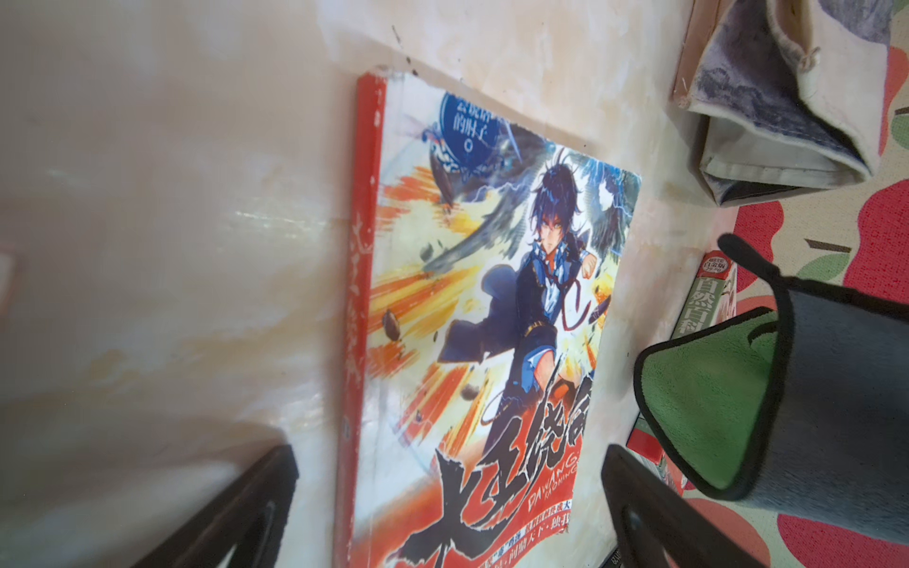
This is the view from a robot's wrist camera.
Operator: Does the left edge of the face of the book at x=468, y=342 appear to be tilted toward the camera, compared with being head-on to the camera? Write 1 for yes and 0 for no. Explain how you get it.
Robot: Normal (right, down, forward): [0.62, 0.20, -0.76]
Result: 1
